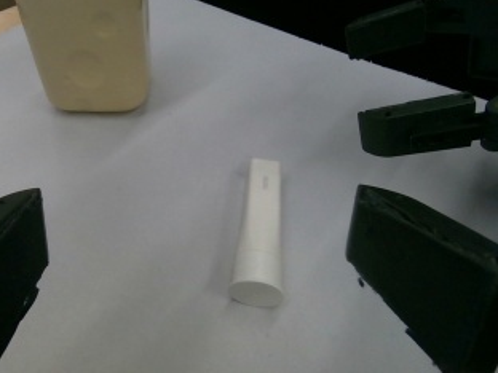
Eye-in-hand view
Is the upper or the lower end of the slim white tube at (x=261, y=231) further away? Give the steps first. Ends: lower (x=254, y=305); upper (x=269, y=159)
Axis, upper to lower (right, down, forward): x=-0.10, y=0.72, z=-0.68
Result: upper
